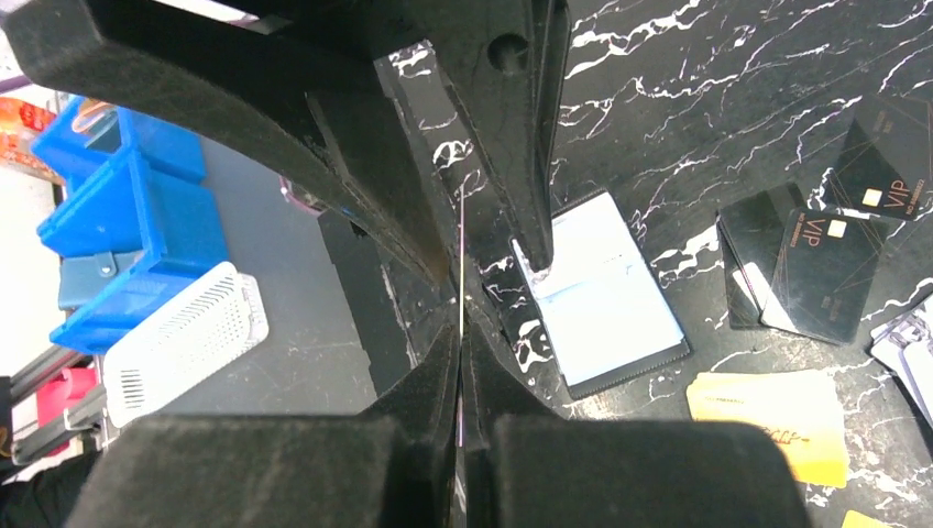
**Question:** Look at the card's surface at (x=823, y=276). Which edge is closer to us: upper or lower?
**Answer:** Lower.

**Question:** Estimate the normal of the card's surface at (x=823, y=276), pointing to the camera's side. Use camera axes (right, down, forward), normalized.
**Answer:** x=-0.45, y=-0.16, z=-0.88

